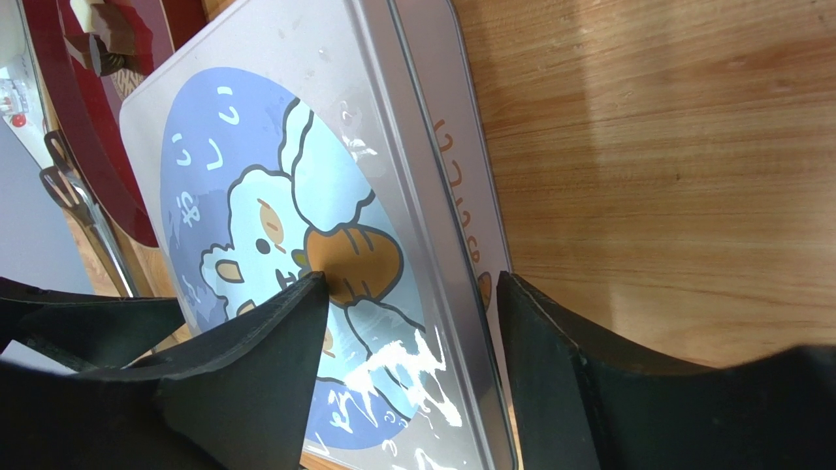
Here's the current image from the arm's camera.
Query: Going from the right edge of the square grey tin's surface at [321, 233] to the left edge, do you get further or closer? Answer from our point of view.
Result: Further.
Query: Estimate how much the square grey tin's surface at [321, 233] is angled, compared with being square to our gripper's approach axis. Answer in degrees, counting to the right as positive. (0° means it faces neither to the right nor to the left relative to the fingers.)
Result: -39
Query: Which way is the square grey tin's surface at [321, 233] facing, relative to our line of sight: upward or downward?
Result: Downward.
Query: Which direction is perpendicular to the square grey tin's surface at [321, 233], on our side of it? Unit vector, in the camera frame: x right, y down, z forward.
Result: x=-0.57, y=0.30, z=-0.77
